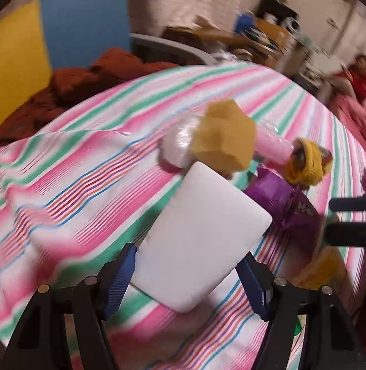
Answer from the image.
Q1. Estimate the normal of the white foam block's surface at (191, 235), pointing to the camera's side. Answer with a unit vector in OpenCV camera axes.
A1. x=-0.30, y=-0.12, z=-0.95

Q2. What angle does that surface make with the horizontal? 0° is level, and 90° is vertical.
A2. 34°

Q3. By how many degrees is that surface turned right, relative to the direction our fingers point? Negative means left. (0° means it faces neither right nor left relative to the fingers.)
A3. -18

